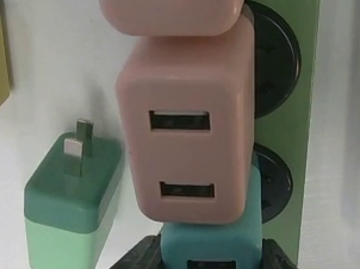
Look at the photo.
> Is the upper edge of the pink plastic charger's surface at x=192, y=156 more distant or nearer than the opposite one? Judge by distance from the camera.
nearer
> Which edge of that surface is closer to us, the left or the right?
right
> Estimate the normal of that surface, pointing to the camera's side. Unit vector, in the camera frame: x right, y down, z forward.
[-0.14, 0.57, -0.81]
